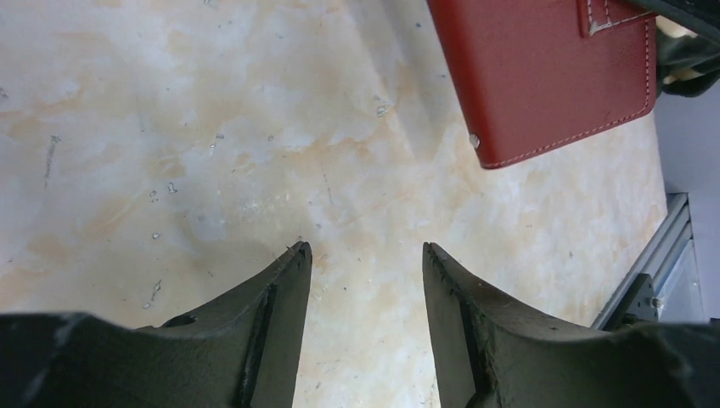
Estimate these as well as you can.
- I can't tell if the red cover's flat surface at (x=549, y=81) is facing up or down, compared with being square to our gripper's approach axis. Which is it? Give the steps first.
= Normal (right, down, forward): [-0.03, 0.39, -0.92]
Fingers: [0.01, -0.76, 0.65]
Result: up
